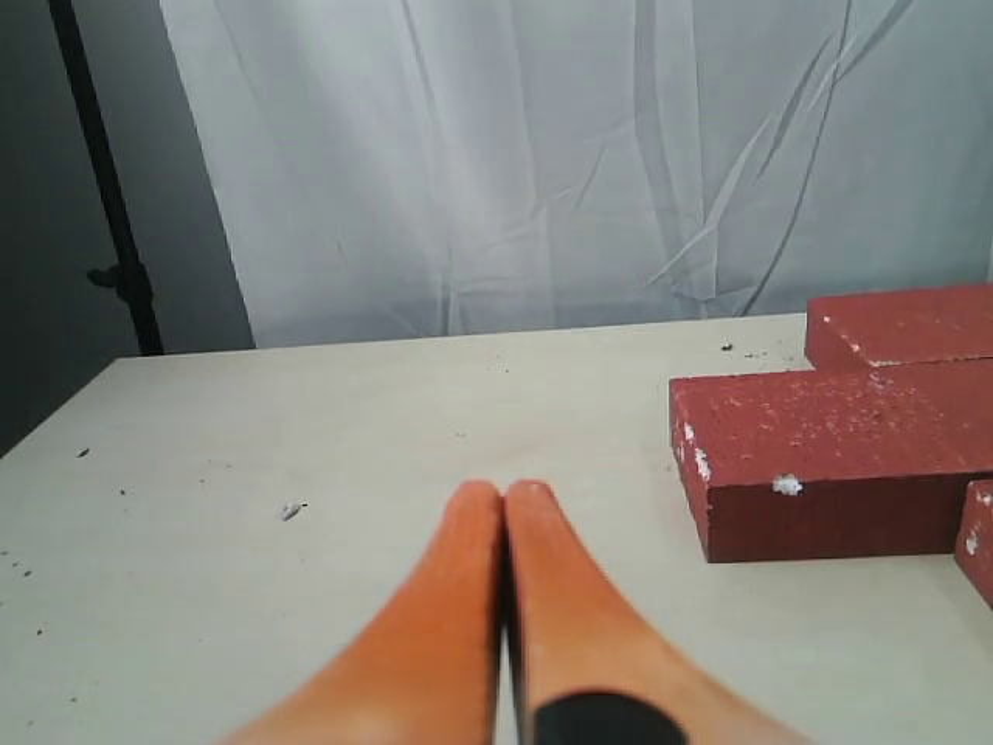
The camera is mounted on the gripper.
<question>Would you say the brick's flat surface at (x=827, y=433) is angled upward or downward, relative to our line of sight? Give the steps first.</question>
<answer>Normal (right, down, forward): (-0.10, -0.89, -0.44)
Result: up</answer>
